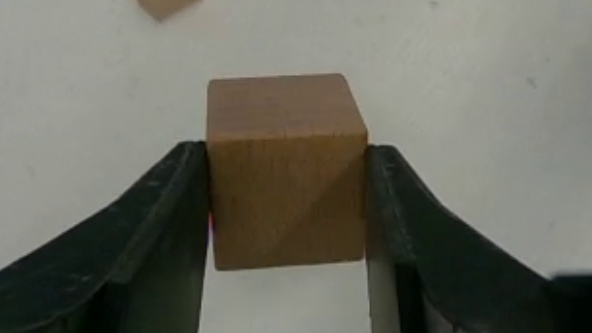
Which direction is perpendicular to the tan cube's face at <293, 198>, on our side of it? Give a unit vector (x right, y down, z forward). [0.09, 0.44, -0.90]
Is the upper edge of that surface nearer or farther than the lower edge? Nearer.
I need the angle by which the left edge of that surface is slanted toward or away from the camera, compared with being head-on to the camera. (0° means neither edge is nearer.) Toward by 6 degrees.
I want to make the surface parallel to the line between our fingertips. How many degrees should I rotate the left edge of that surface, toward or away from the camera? Turn it away from the camera by 6 degrees.
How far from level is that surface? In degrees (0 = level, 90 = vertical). 34 degrees.
